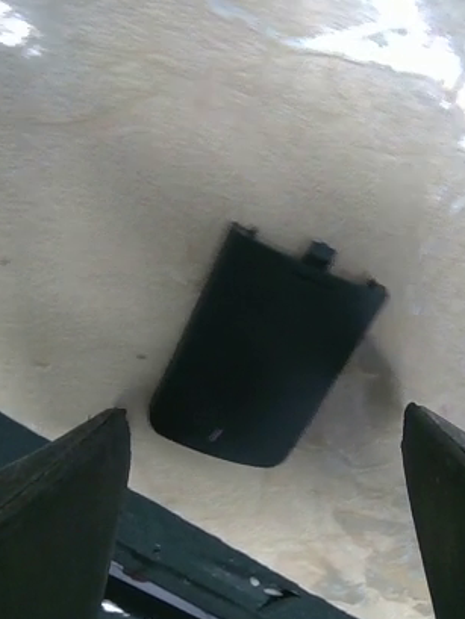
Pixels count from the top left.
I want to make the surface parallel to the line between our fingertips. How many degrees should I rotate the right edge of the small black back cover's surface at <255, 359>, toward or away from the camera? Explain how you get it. Normal (right, down, forward): (0.04, 0.43, -0.90)
Line between the fingertips: (1.00, 0.00, -0.06)
Result: Turn it 5 degrees toward the camera
